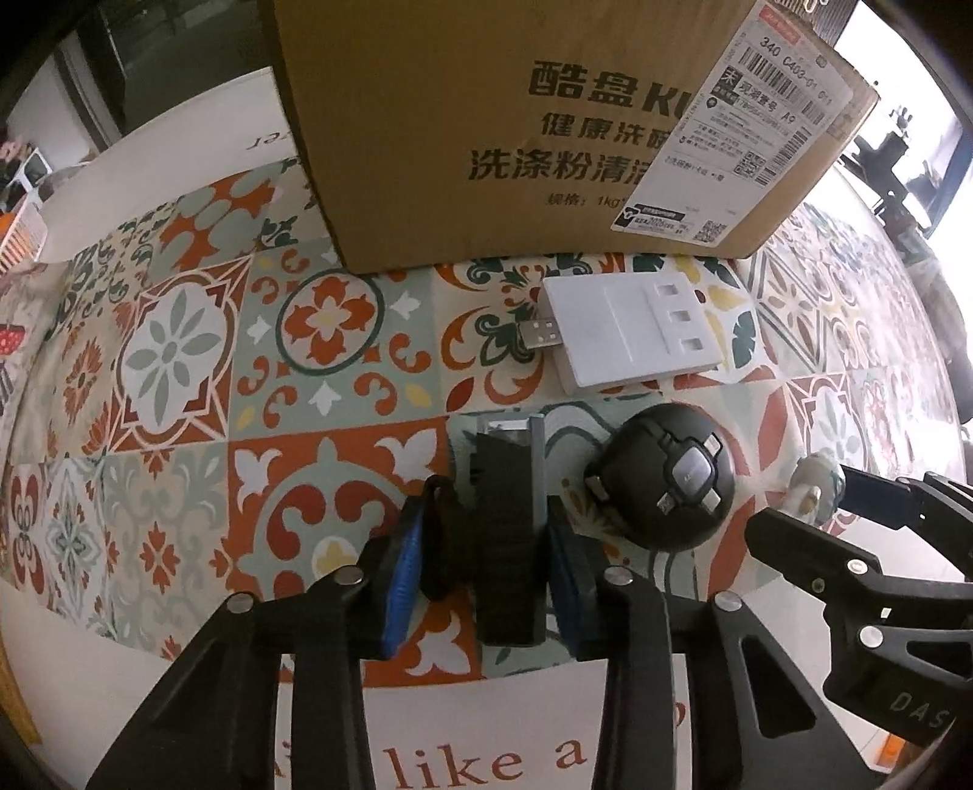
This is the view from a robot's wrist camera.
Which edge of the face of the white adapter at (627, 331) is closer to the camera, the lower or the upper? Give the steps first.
Normal (right, down, forward): (0.09, -0.32, -0.94)
Result: the lower edge
